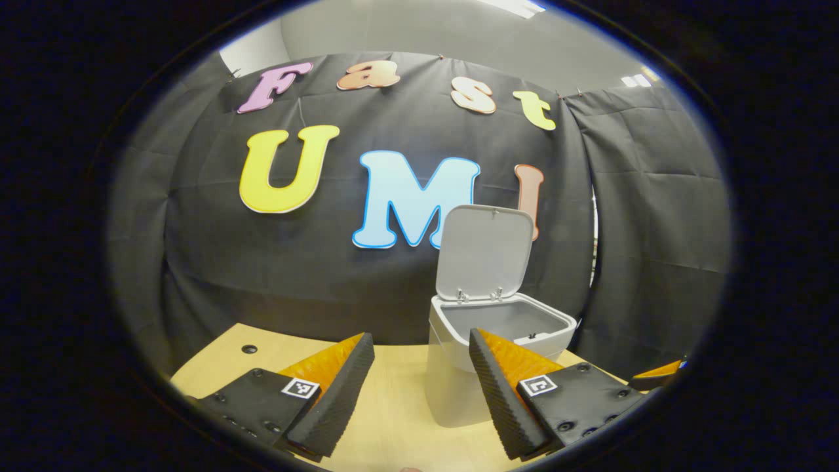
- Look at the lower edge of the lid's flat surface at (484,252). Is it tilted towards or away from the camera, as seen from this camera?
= away
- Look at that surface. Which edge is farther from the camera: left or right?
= right
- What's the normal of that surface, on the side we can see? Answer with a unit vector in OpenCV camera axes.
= (0.13, 0.12, -0.99)
